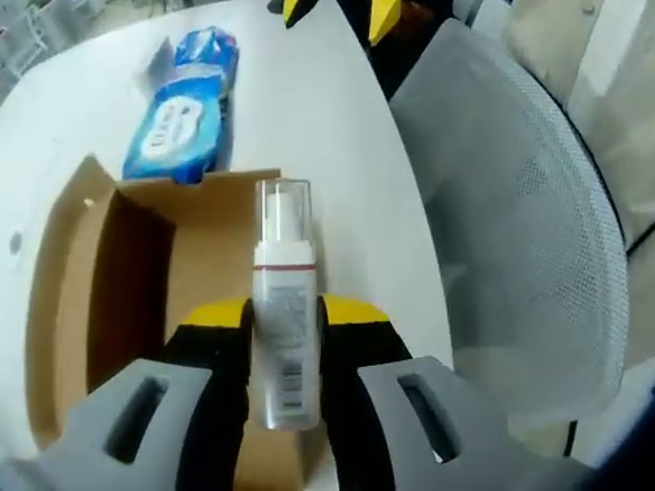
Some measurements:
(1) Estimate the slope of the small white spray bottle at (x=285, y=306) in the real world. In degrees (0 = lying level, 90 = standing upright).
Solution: 3 degrees
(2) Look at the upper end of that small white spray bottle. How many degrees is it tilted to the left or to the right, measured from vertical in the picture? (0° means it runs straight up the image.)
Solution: Left by 2 degrees
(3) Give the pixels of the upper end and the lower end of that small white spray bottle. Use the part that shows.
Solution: (x=282, y=179) and (x=289, y=430)
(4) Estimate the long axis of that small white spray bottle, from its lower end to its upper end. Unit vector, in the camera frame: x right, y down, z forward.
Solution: (-0.09, -0.96, 0.27)
